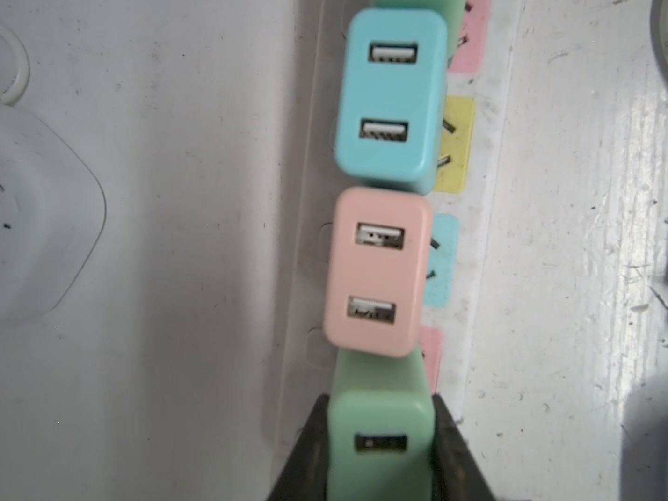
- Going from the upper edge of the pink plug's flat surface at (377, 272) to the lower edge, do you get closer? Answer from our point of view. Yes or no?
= no
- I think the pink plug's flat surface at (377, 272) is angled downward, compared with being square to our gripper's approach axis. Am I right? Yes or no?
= no
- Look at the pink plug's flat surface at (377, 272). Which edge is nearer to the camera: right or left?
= right
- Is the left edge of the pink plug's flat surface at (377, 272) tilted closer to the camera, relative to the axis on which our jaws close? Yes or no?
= no
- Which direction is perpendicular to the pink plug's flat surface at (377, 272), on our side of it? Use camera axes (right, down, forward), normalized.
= [-0.28, 0.10, -0.95]
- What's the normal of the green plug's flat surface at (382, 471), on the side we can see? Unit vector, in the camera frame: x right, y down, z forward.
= [-0.16, 0.16, -0.97]
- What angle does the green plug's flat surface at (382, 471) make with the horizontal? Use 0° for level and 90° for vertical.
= 10°
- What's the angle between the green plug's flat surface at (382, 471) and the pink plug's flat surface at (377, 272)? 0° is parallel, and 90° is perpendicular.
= 8°
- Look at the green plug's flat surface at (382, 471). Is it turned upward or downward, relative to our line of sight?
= down
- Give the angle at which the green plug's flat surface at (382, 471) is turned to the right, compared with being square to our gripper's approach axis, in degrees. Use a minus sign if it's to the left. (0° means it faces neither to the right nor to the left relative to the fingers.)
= -2
